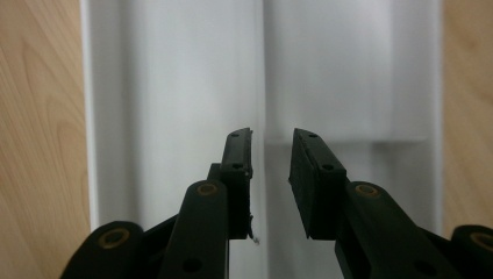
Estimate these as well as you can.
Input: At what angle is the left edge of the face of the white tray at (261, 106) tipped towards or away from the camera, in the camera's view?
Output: 4° towards the camera
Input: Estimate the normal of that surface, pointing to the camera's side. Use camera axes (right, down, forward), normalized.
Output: [0.02, 0.04, -1.00]
